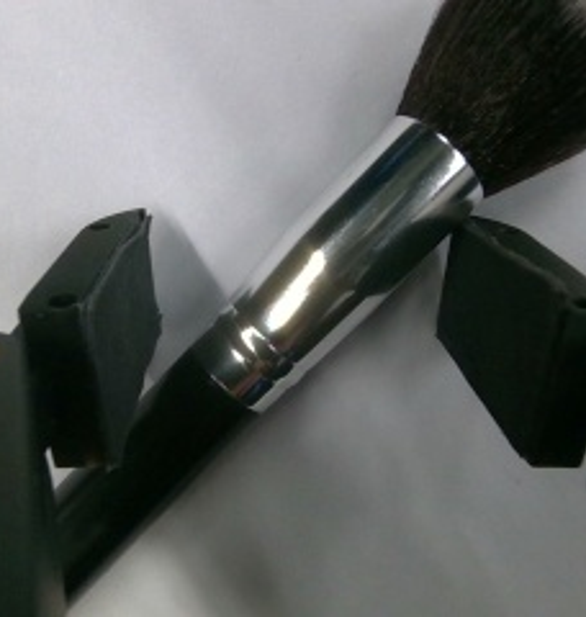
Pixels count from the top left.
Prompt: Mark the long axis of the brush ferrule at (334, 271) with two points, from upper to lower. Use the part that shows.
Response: (453, 147) and (223, 388)

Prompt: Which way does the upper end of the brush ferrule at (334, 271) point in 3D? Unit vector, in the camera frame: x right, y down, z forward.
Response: (0.69, -0.72, -0.08)

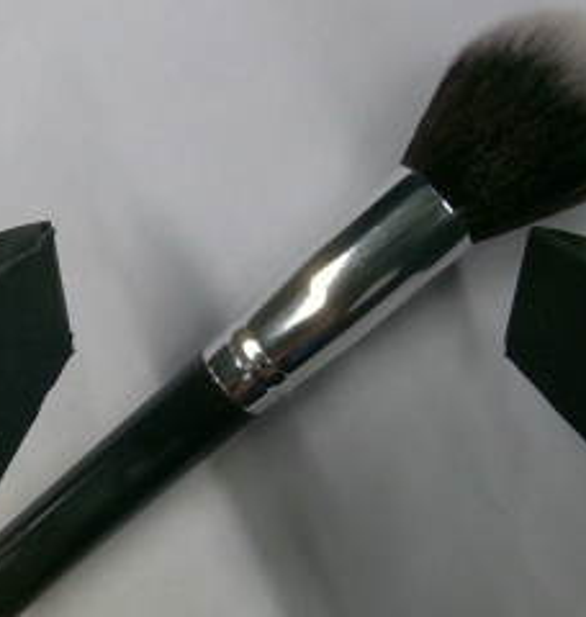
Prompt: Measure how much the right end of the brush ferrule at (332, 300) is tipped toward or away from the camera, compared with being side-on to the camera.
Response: 5 deg toward

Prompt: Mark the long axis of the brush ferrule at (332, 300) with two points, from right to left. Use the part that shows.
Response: (445, 204) and (225, 390)

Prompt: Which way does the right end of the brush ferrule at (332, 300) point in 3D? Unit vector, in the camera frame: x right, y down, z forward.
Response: (0.75, -0.64, -0.15)

